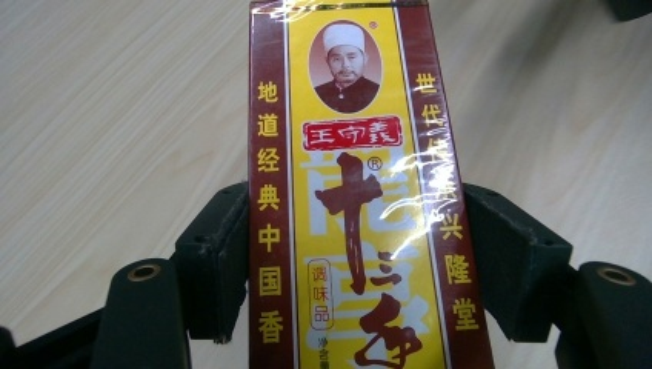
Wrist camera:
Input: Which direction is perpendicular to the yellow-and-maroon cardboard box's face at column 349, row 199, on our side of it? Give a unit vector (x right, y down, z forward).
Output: (0.01, -0.27, -0.96)
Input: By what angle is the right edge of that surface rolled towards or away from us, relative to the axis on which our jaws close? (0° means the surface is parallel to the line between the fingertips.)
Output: 1° away
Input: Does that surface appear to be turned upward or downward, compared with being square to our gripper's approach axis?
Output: up
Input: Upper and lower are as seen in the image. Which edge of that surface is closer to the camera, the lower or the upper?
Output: lower
